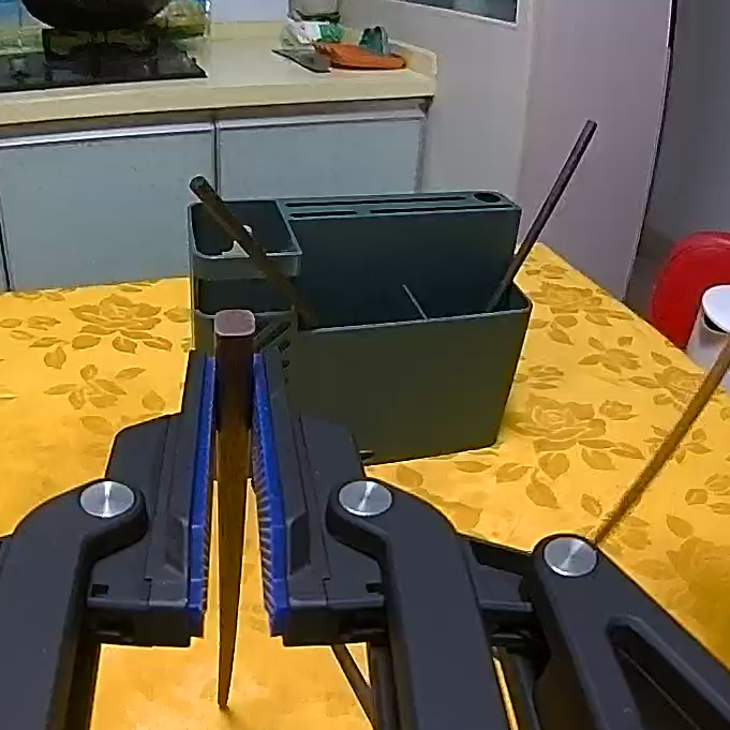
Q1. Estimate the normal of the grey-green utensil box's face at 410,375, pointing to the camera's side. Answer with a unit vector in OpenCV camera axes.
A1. x=0.27, y=0.60, z=-0.76

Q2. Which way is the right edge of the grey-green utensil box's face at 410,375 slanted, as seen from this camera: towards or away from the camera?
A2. Away

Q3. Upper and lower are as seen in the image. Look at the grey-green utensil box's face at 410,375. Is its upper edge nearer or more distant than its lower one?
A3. Nearer

